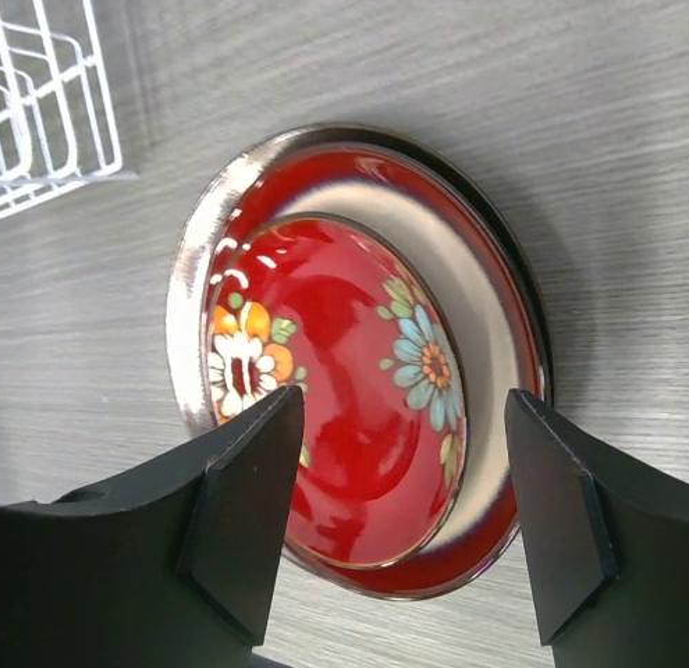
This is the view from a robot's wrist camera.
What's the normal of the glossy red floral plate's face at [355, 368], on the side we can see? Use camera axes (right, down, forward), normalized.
x=-0.65, y=0.12, z=-0.75
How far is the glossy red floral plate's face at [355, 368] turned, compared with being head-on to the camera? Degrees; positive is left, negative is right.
40
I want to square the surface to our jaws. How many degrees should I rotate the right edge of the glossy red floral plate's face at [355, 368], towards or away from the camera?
Turn it away from the camera by 34 deg
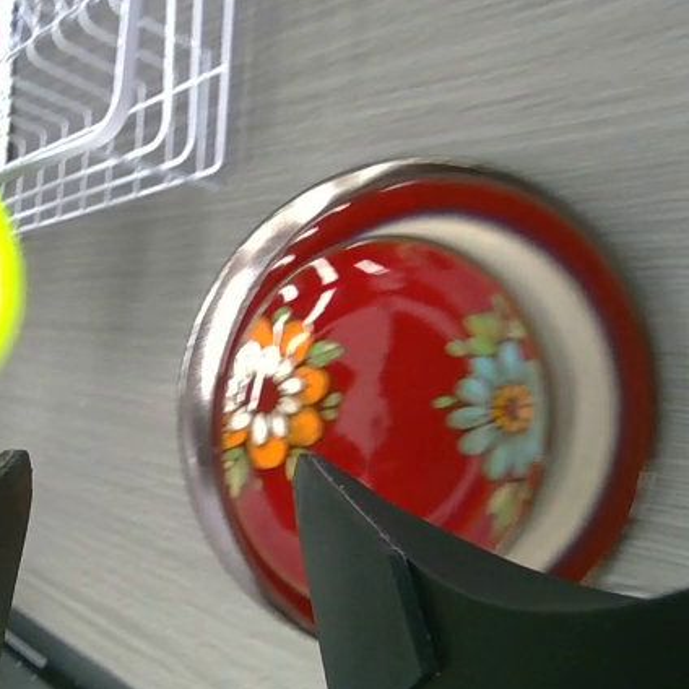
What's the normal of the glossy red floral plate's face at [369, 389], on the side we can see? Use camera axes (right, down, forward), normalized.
x=-0.52, y=-0.17, z=-0.84
